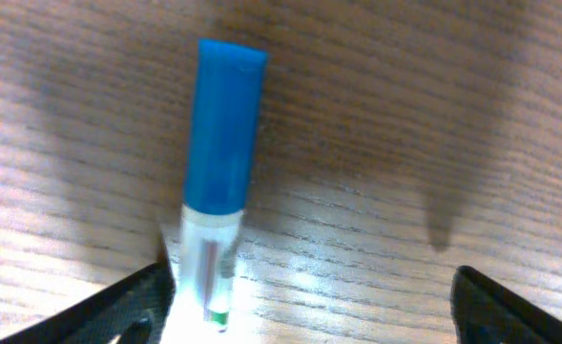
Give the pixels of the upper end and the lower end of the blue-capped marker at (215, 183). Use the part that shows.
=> (232, 44) and (199, 330)
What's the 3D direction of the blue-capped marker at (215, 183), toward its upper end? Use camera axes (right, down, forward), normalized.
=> [0.16, -0.95, -0.28]
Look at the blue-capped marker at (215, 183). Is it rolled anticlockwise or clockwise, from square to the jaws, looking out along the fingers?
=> clockwise
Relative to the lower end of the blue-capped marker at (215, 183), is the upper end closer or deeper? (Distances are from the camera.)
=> closer
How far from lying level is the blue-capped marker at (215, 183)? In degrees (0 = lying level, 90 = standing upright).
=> 5 degrees
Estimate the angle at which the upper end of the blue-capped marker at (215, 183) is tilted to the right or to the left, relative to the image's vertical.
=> right by 6 degrees
